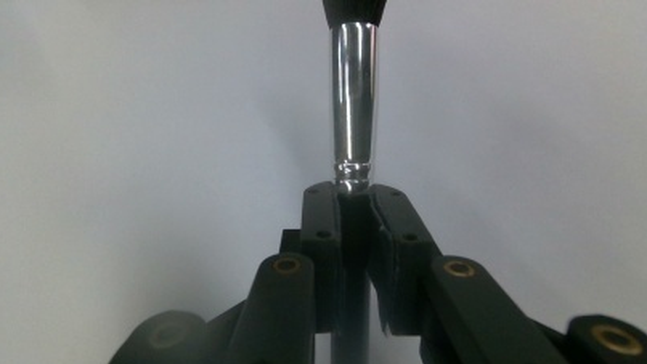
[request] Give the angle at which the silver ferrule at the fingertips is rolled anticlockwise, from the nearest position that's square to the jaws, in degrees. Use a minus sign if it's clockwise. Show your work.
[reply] Ends: upper x=354, y=22; lower x=353, y=193
Axis, lower to upper (right, down, forward): (-0.01, -0.99, -0.16)
Fingers: (-0.01, -0.28, 0.96)
Result: 1
